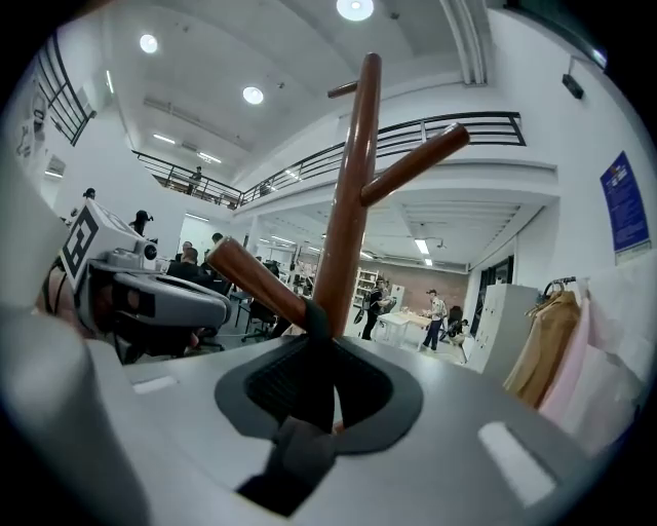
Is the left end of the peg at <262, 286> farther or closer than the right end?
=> closer
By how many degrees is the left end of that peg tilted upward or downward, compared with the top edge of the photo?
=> upward by 37°
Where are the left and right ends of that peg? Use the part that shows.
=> <214, 246> and <311, 320>
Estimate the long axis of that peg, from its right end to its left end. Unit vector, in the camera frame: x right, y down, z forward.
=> [-0.55, -0.63, -0.54]
